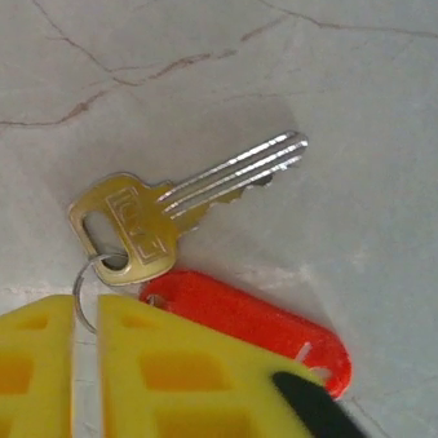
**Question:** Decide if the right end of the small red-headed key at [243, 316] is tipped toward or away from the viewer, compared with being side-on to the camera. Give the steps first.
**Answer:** Ends: right [355, 362]; left [147, 277]
Axis, left to right (right, down, forward): (0.92, 0.35, 0.19)
Result: away

